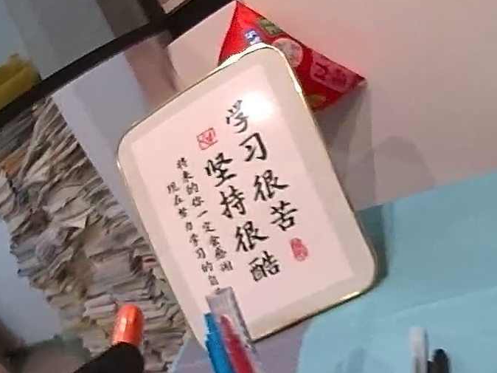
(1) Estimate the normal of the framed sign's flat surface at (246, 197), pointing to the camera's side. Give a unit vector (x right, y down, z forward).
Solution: (-0.35, -0.01, -0.94)
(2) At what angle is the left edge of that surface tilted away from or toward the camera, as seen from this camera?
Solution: away from the camera by 21°
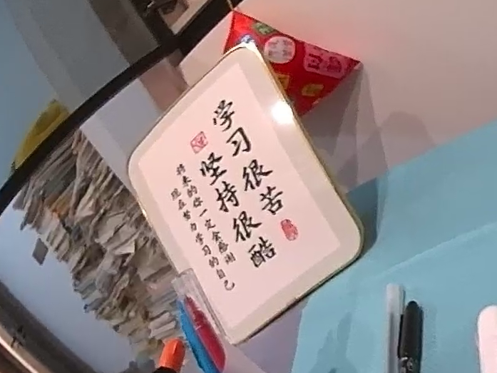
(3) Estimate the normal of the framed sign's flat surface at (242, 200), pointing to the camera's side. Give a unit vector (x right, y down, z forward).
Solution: (-0.46, 0.04, -0.89)
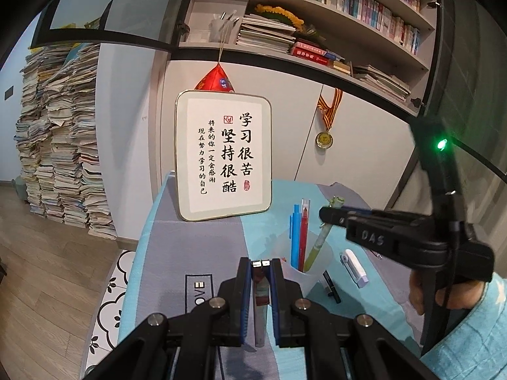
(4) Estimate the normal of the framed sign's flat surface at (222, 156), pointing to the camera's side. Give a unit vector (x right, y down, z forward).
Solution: (0.45, 0.11, -0.89)
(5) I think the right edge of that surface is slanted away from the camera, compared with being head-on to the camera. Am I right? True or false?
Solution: true
